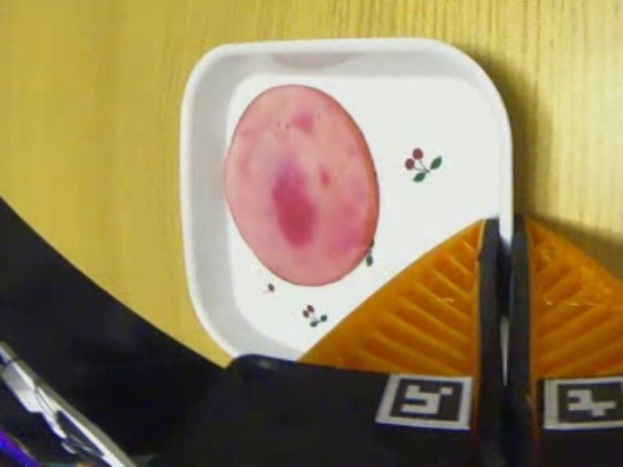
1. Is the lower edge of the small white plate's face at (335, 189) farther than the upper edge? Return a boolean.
True
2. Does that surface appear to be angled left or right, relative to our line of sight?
Left.
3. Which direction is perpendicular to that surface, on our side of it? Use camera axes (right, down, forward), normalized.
(-0.62, 0.23, -0.75)
